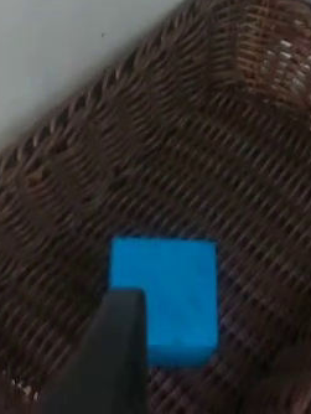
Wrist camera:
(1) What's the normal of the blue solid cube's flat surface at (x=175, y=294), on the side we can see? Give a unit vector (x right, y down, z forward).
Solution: x=0.08, y=-0.39, z=-0.92
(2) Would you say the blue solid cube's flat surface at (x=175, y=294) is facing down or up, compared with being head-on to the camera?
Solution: Up.
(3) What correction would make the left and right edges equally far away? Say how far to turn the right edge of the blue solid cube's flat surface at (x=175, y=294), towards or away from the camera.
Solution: Turn it towards the camera by 6°.
